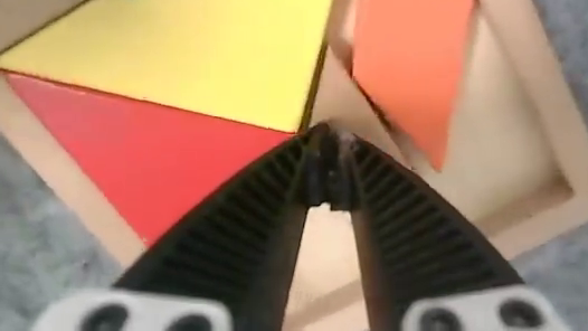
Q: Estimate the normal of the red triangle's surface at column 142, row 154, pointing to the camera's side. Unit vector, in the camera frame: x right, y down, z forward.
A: [-0.07, 0.50, -0.87]
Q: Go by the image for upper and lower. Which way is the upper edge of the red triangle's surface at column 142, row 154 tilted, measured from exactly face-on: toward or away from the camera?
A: toward
